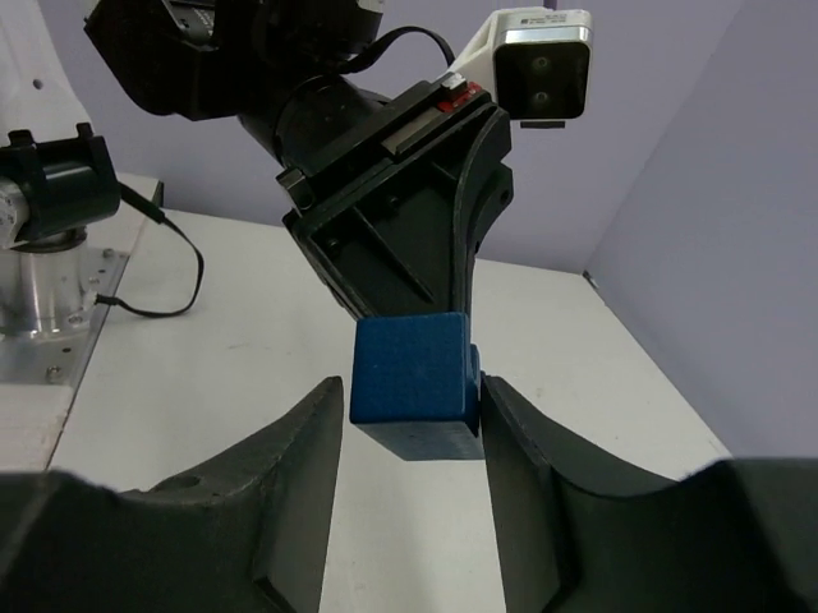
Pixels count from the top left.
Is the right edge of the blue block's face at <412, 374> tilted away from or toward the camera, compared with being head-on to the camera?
toward

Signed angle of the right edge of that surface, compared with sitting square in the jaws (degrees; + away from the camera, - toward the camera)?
-10

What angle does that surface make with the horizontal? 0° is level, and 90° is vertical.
39 degrees

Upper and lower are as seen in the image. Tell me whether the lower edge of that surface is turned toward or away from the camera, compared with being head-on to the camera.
toward

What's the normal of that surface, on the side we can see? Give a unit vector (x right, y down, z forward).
x=-0.19, y=-0.50, z=-0.85

